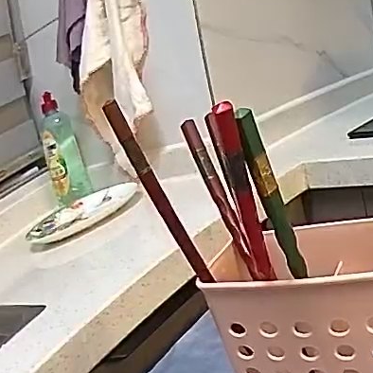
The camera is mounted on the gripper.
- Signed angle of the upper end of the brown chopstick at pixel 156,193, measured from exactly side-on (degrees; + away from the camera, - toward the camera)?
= -14
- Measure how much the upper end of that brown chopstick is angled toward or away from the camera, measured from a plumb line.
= Toward by 1°.
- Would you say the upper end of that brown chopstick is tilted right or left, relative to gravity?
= Left.
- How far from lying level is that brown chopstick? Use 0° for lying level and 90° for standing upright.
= 78°.
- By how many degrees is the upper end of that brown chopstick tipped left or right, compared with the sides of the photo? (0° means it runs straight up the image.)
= Left by 29°.
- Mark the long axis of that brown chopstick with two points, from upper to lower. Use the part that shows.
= 107,101 and 209,283
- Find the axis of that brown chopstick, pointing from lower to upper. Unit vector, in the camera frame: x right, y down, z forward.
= (-0.49, -0.83, -0.25)
